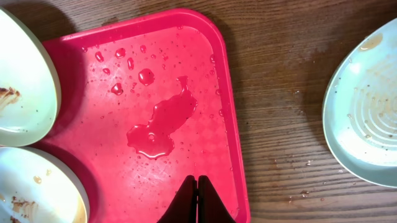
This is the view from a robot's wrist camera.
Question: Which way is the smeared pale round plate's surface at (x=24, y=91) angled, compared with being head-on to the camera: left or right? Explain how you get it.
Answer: Normal (right, down, forward): (-0.09, 0.35, -0.93)
Result: Left.

